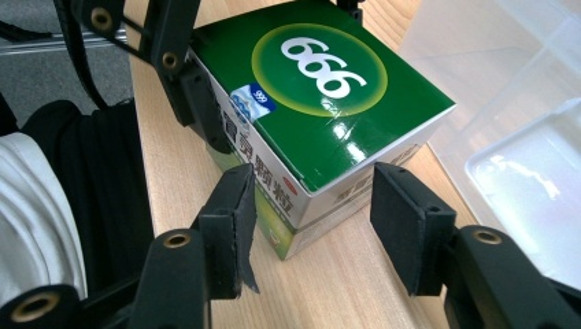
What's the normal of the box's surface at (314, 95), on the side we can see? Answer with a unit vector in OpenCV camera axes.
x=0.10, y=-0.51, z=-0.86

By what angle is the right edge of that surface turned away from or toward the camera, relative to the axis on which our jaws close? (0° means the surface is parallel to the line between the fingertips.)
5 degrees away

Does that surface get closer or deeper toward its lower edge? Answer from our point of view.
closer

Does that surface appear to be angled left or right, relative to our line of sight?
right

